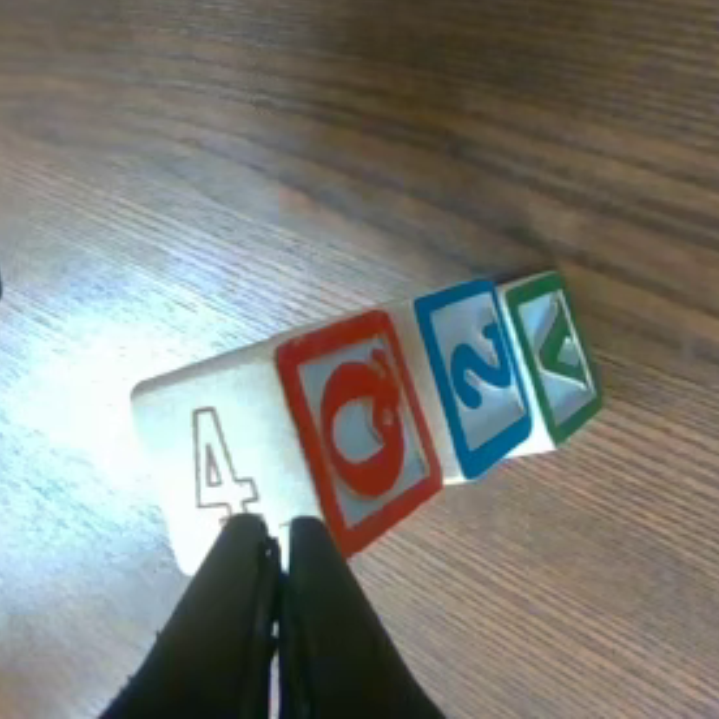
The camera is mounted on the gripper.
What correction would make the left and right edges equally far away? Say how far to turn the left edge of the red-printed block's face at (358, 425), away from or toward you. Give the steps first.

Normal (right, down, forward): [0.74, -0.25, -0.62]
Result: turn it 49 degrees away from me

